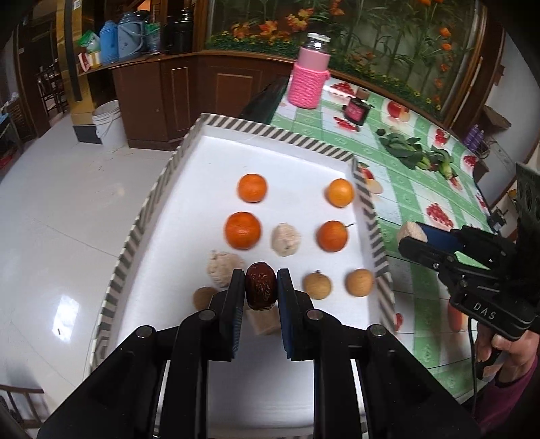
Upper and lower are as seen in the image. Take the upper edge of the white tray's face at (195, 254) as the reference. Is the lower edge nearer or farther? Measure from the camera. Nearer
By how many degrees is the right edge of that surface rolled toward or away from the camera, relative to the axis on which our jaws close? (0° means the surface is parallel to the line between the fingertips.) Away by 11 deg
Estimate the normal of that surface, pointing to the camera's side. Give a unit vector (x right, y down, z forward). x=0.25, y=-0.57, z=-0.79
